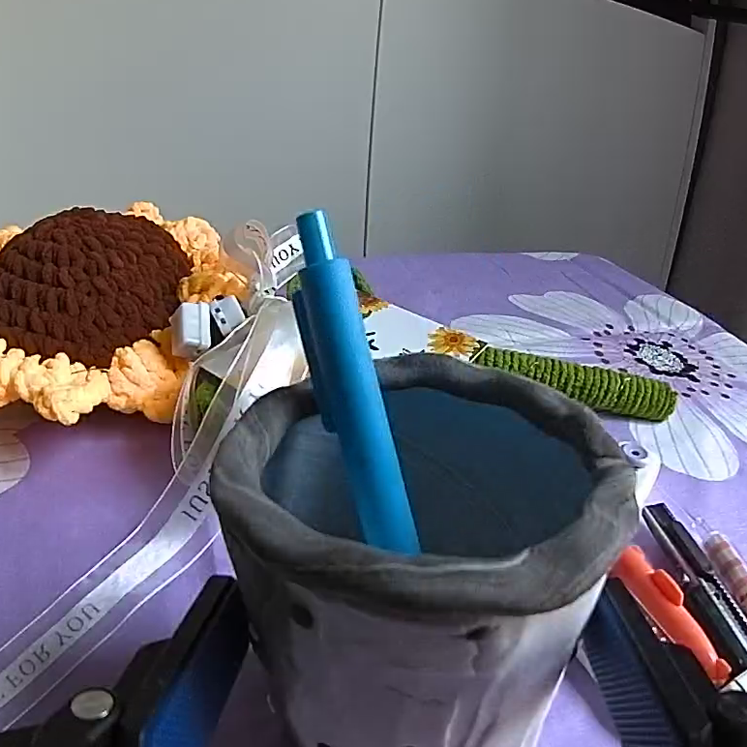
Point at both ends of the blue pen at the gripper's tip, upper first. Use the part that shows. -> (306, 212) and (395, 560)
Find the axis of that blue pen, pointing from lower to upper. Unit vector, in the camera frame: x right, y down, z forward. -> x=-0.25, y=-0.97, z=0.02
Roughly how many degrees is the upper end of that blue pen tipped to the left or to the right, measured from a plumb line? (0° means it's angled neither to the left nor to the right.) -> left by 18 degrees
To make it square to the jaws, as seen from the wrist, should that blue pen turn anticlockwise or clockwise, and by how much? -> turn it clockwise by 15 degrees
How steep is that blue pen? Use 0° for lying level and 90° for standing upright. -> 56 degrees
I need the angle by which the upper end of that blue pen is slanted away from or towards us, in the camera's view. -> 0 degrees
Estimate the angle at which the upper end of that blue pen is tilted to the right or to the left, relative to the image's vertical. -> left by 14 degrees
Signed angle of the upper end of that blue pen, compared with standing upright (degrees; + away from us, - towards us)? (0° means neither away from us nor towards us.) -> 31
